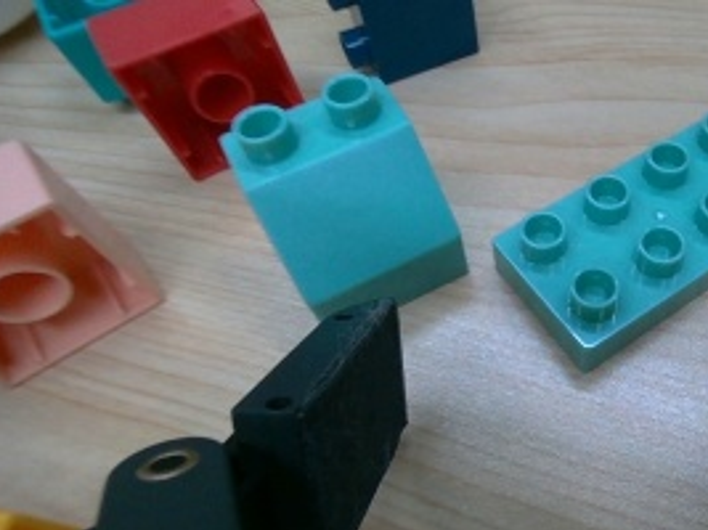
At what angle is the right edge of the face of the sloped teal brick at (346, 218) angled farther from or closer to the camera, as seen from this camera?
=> 2 degrees farther
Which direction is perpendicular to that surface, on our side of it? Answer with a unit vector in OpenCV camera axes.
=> (0.04, 0.12, -0.99)
